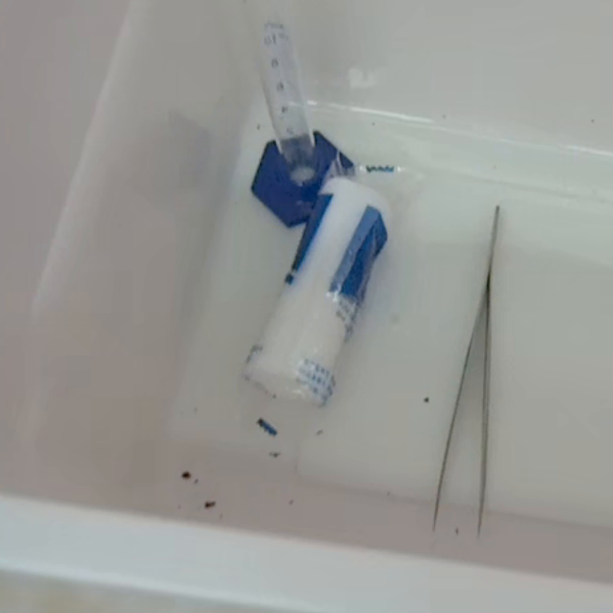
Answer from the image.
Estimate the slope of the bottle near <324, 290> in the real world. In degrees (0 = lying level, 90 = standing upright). 1 deg
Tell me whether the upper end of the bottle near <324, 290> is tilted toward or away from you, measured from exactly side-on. away
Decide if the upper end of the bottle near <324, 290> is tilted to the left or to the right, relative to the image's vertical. right
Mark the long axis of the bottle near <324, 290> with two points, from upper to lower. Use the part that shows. <366, 181> and <281, 401>
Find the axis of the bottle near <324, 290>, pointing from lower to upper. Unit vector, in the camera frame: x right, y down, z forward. [0.36, -0.89, 0.30]
